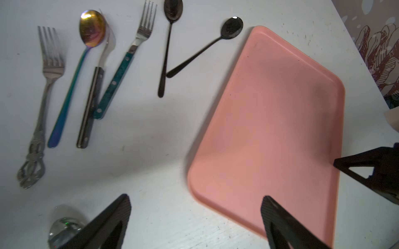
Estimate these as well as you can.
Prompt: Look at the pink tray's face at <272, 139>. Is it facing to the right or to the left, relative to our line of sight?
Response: right

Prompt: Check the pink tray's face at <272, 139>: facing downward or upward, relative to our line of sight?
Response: up

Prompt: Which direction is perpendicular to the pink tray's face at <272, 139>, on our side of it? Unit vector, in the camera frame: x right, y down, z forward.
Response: x=0.25, y=-0.26, z=-0.93

